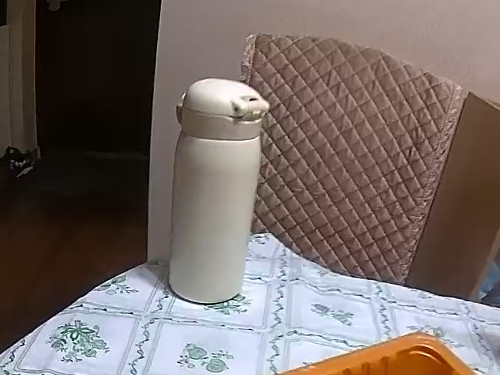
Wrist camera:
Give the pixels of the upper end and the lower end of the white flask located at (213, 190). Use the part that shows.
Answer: (223, 78) and (205, 304)
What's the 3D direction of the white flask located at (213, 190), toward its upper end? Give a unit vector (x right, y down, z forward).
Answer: [0.10, -0.93, -0.37]
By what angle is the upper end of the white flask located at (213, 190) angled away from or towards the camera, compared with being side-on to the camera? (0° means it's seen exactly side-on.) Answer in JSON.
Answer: {"direction": "towards", "degrees": 23}
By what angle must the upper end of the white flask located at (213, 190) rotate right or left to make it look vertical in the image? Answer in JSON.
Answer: {"turn": "left", "degrees": 4}
